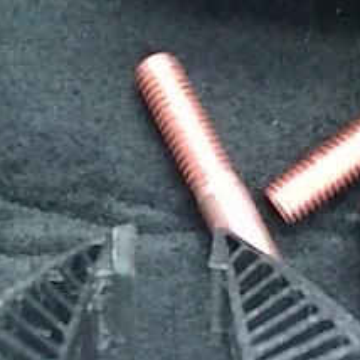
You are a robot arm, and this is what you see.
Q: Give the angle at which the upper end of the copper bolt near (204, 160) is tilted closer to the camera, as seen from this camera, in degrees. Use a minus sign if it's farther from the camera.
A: -13
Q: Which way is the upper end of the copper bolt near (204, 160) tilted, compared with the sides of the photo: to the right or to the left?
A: Left
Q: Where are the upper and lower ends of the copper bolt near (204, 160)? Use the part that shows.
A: (145, 58) and (264, 264)
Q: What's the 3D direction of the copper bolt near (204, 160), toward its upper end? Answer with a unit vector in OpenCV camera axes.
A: [-0.48, -0.85, 0.21]
